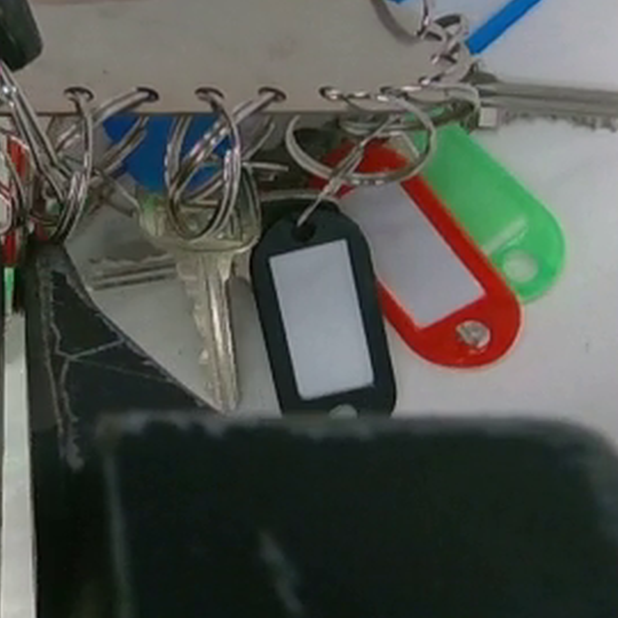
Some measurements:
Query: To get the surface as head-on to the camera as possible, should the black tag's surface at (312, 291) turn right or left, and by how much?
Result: turn it 15 degrees left
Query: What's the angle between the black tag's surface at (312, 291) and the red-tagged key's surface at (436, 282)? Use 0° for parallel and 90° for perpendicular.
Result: 14 degrees
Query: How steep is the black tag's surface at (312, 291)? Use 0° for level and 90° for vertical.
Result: 14 degrees
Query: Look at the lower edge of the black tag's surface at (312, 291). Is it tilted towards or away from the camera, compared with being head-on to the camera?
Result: away from the camera
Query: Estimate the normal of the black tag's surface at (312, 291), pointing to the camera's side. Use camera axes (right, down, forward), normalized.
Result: [0.26, 0.21, -0.94]
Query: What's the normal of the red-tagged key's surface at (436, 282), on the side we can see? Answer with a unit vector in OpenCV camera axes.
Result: [0.16, -0.01, -0.99]
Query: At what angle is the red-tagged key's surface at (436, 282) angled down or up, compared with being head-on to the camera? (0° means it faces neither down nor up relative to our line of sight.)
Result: 3 degrees up
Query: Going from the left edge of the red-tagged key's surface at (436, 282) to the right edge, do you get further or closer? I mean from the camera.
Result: further
